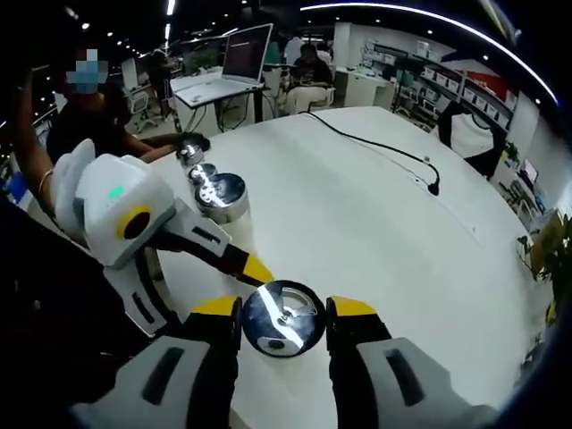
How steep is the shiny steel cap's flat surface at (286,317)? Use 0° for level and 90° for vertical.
5 degrees
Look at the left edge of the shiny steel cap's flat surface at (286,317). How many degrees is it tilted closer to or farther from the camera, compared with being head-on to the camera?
5 degrees closer to the camera
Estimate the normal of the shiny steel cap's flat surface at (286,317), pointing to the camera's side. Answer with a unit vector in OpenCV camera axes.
x=0.09, y=-0.59, z=-0.80
